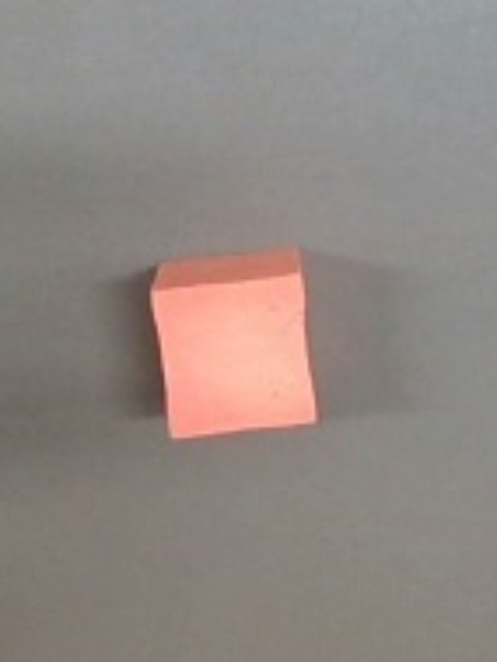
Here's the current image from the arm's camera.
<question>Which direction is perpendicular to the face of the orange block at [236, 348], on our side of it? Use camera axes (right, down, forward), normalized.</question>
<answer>x=-0.04, y=0.22, z=-0.98</answer>
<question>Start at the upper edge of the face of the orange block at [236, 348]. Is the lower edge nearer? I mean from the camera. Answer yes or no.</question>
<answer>no</answer>
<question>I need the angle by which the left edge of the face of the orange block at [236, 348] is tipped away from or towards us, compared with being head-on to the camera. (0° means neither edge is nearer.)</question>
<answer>3° away from us</answer>
